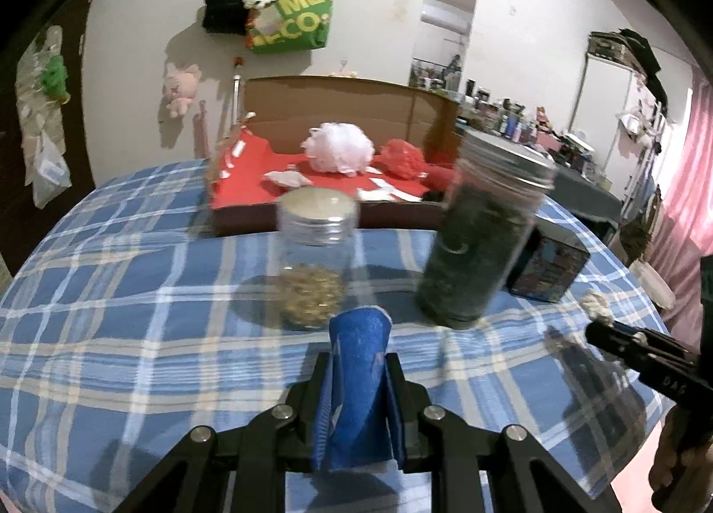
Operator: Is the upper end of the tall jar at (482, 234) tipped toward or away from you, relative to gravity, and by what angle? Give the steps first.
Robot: Ends: upper (519, 142); lower (437, 324)
Axis, lower to upper (right, down, forward): (0.14, -0.79, -0.60)
Up: (0.13, -0.79, -0.60)
Result: 0°.
